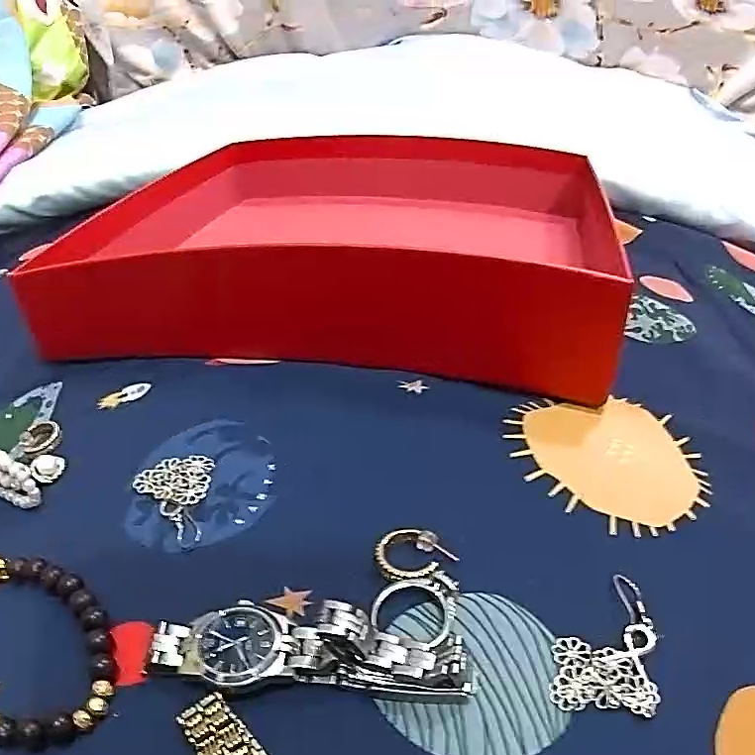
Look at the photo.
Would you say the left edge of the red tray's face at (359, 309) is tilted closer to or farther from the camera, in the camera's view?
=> farther
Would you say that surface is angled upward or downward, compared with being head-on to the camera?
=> down
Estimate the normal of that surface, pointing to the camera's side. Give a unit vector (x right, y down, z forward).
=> (-0.24, 0.54, -0.81)
